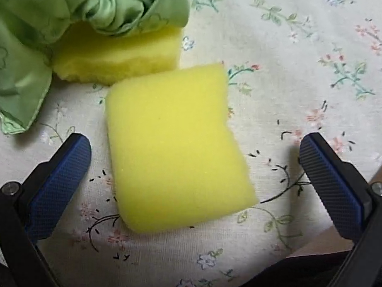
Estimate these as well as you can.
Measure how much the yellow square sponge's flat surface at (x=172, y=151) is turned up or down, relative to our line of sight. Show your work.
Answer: Normal (right, down, forward): (-0.01, -0.23, -0.97)
Result: up by 11°
